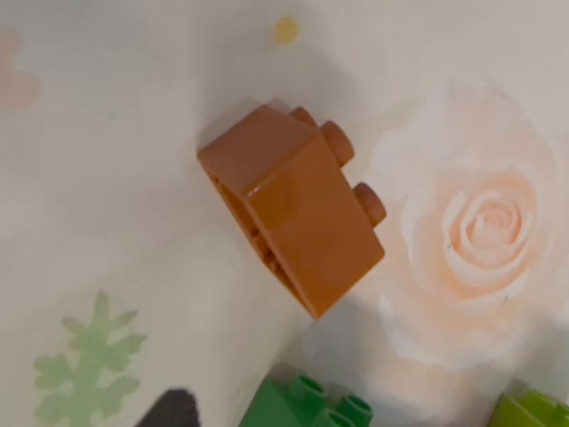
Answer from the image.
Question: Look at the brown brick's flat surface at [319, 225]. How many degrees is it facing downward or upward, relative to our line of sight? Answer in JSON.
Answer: {"direction": "down", "degrees": 20}

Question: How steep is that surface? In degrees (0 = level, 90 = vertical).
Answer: 3 degrees

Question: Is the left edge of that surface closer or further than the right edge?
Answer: Closer

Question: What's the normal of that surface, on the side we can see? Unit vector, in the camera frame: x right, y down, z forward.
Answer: (0.33, 0.31, -0.89)

